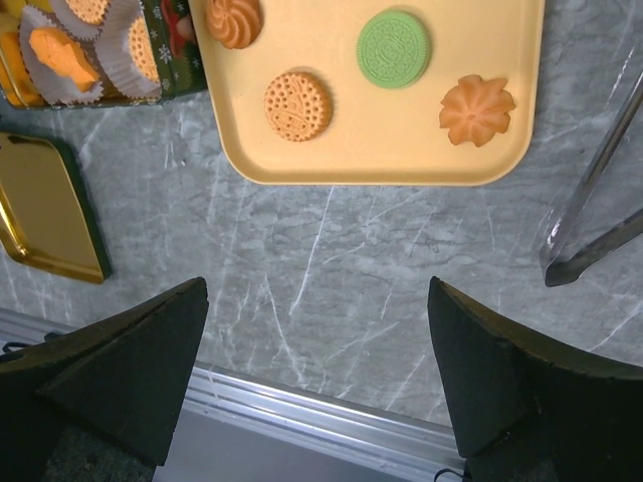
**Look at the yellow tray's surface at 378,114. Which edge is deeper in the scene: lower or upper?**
the lower edge

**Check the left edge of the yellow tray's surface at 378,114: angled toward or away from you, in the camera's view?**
away from me

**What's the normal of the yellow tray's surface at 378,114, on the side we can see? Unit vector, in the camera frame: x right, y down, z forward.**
[-0.38, 0.46, -0.81]

